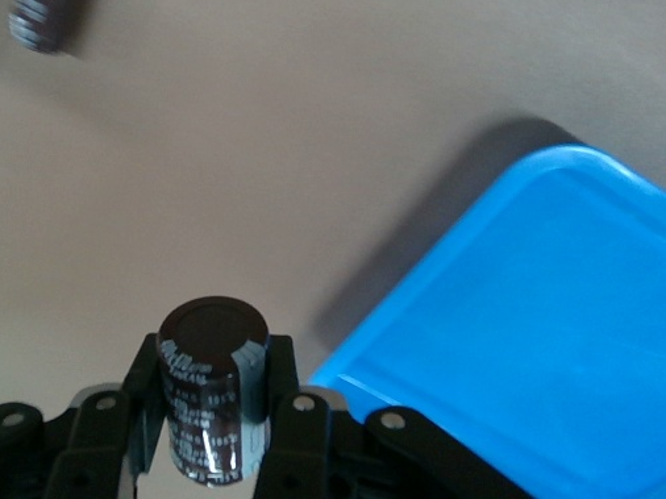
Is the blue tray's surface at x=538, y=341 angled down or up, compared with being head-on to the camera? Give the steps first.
Normal (right, down, forward): x=0.03, y=0.55, z=-0.84
Result: Down.
